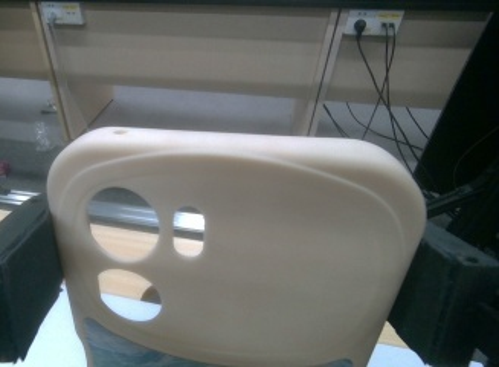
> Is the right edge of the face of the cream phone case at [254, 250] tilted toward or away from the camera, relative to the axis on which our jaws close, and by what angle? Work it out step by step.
Normal (right, down, forward): x=0.05, y=0.36, z=-0.93
Line between the fingertips: x=0.97, y=0.01, z=0.22
Result: Toward the camera by 9°.
